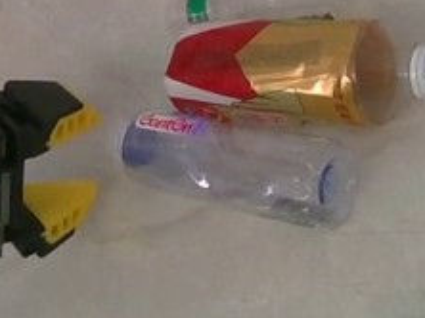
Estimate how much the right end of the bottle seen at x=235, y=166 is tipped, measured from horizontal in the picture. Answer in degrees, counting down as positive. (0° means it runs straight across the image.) 13
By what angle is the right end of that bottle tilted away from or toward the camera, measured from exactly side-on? 31 degrees toward
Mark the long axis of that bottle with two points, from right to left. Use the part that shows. x=354, y=194 and x=122, y=139
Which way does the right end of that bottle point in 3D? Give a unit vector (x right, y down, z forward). x=0.83, y=0.19, z=-0.53
